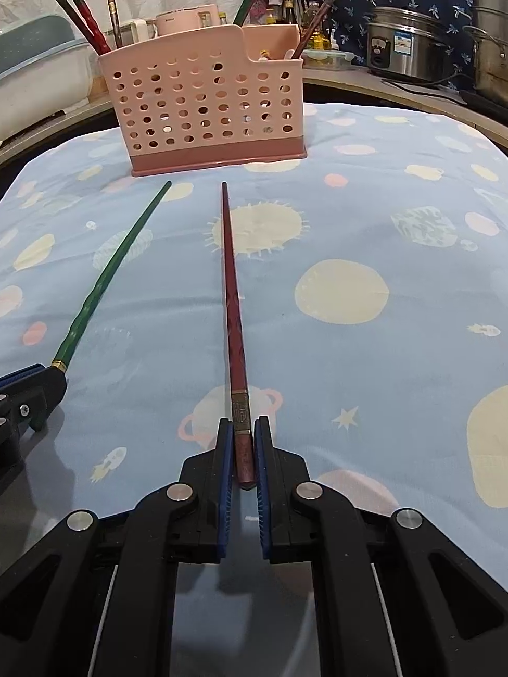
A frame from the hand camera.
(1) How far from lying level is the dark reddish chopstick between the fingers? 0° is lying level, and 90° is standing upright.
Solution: 1°
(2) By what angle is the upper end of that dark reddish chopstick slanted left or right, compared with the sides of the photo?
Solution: left by 5°
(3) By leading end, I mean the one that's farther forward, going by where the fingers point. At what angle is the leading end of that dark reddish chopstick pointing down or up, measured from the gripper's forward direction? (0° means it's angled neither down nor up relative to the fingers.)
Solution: up by 38°
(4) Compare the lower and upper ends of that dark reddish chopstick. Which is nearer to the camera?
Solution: lower
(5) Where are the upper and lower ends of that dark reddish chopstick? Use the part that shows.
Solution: 223,182 and 247,488
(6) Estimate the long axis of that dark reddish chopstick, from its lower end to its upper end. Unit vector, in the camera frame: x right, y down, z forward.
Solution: [-0.10, -0.77, 0.63]
